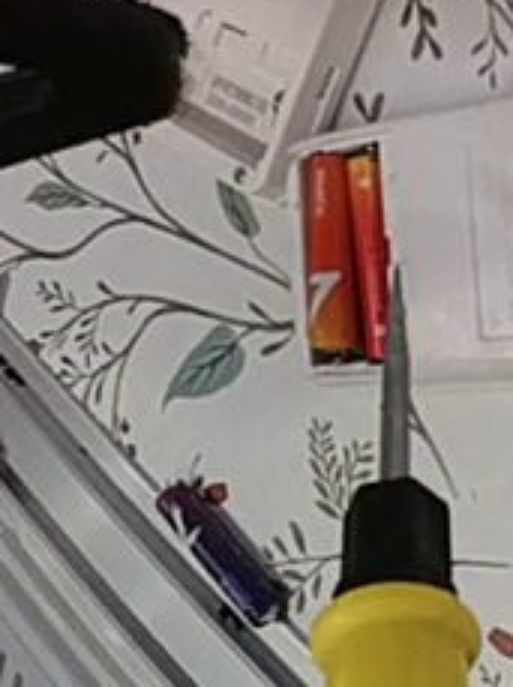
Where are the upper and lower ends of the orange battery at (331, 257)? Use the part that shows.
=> (325, 153) and (338, 361)
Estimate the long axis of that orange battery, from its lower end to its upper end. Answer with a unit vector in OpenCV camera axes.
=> x=-0.06, y=-0.99, z=0.09
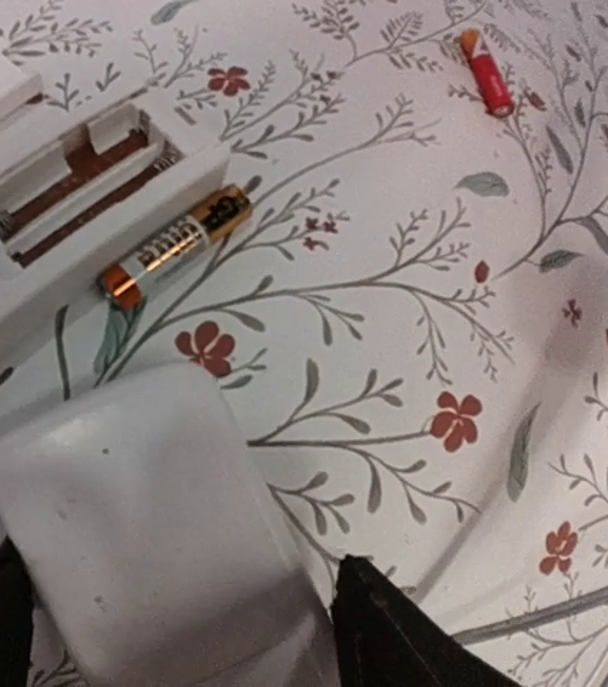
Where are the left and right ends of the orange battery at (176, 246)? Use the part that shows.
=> (107, 298) and (246, 195)
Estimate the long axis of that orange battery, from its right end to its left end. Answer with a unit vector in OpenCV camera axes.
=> x=-0.69, y=0.62, z=-0.38
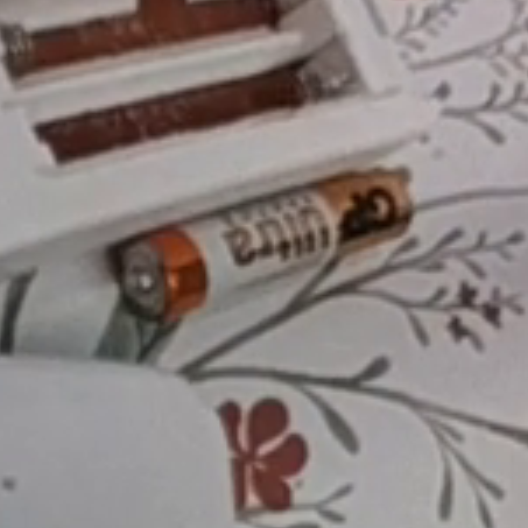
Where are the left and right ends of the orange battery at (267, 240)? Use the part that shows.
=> (121, 290) and (414, 194)
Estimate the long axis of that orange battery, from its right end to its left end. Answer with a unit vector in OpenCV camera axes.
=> x=-0.73, y=0.26, z=-0.63
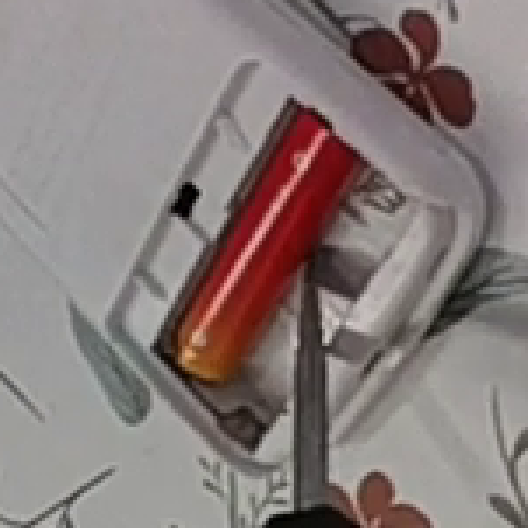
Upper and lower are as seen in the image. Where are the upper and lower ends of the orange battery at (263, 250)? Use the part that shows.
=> (333, 124) and (194, 377)
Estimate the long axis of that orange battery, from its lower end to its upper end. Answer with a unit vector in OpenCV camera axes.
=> x=0.42, y=-0.77, z=-0.48
